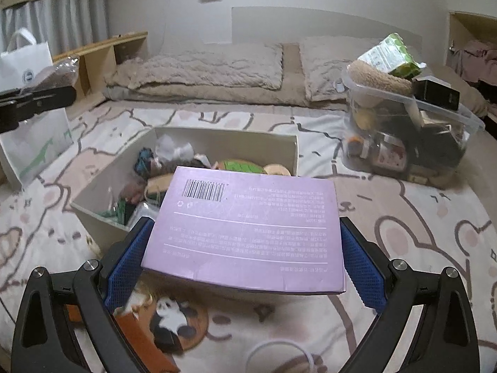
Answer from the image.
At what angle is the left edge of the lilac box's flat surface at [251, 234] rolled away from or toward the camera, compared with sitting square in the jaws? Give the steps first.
Normal (right, down, forward): [0.01, -0.56, -0.83]
Line between the fingertips: [1.00, 0.00, 0.02]
Result: 0°
